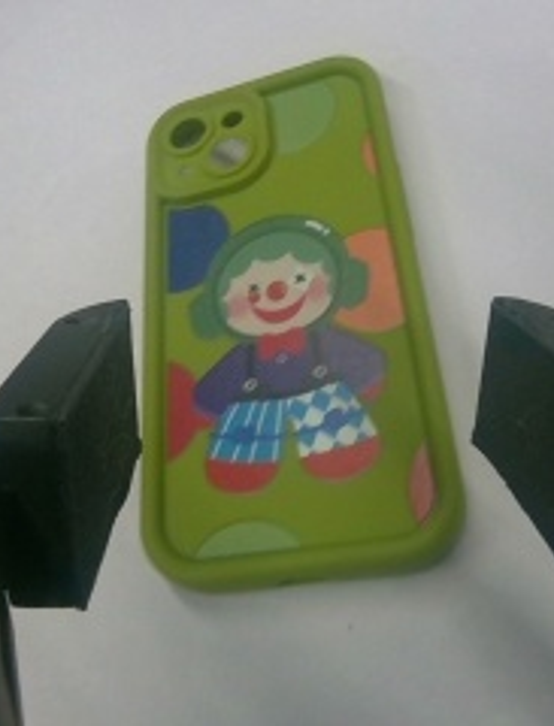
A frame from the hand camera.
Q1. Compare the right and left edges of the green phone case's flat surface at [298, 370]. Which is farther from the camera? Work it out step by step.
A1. Normal (right, down, forward): (-0.27, -0.41, -0.87)
Result: Left

